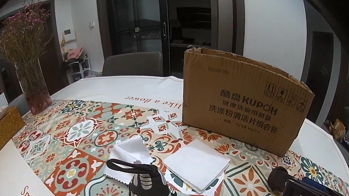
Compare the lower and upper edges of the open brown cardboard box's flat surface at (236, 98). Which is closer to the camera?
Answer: Upper.
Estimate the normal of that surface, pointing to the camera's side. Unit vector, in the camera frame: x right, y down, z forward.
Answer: (-0.38, 0.40, -0.84)
